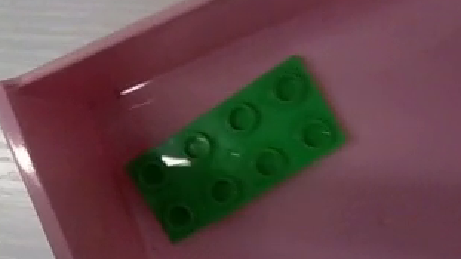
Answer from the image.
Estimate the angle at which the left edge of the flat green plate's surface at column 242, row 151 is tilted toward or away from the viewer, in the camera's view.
Toward by 3°.

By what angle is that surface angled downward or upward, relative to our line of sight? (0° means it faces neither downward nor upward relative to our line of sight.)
Down by 3°.

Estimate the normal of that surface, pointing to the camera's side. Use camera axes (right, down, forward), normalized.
(0.04, 0.01, -1.00)

